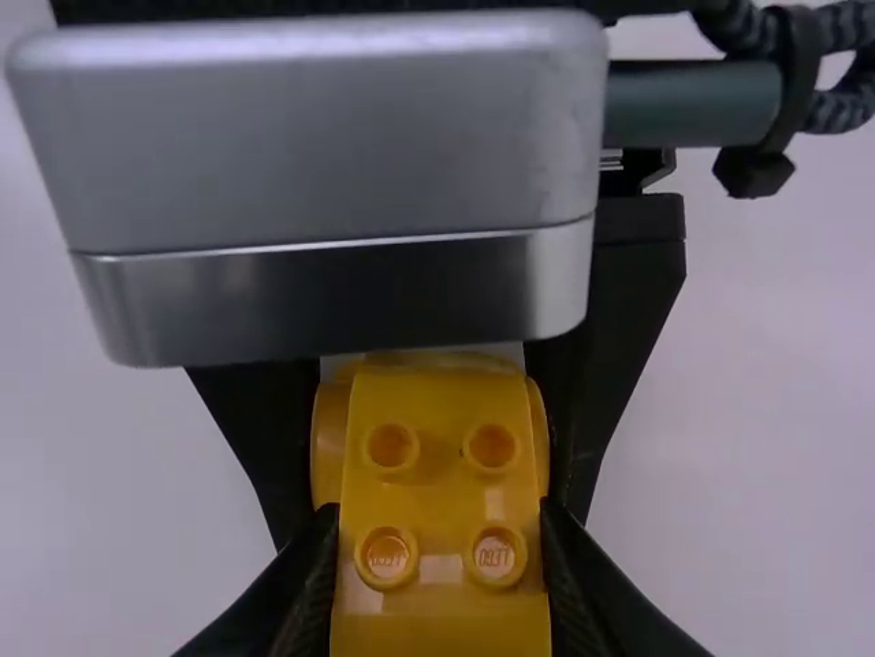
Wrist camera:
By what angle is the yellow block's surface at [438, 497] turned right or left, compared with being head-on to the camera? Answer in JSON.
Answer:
{"direction": "right", "degrees": 2}
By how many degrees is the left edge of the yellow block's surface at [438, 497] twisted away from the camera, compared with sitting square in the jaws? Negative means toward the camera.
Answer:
-3
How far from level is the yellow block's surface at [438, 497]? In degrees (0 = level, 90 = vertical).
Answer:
3°
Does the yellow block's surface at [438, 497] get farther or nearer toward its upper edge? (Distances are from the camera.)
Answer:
farther
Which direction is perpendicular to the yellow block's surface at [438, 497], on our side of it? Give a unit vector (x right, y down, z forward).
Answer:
x=0.04, y=-0.57, z=-0.82
